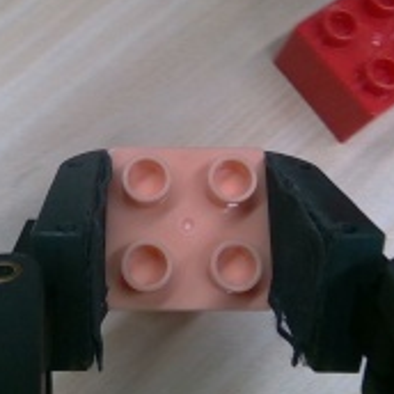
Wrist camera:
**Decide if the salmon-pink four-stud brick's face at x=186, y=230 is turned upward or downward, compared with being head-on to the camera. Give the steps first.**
Normal (right, down, forward): [0.09, -0.22, -0.97]
Result: up

